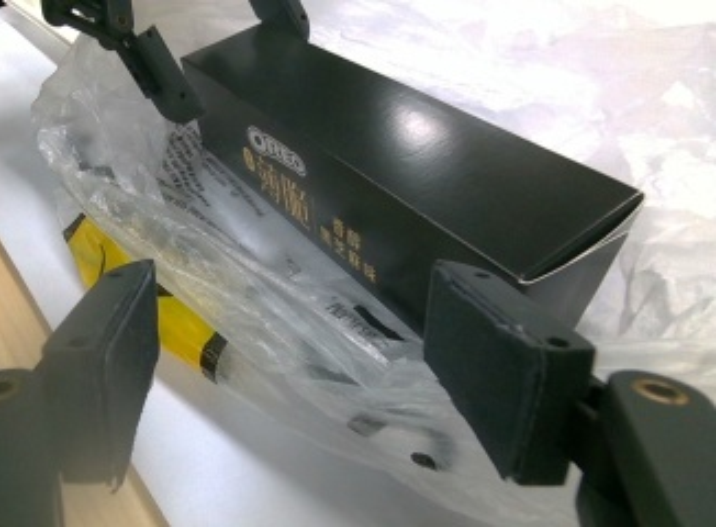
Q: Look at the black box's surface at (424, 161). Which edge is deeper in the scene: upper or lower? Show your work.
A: Normal (right, down, forward): [-0.02, -0.64, -0.77]
Result: upper
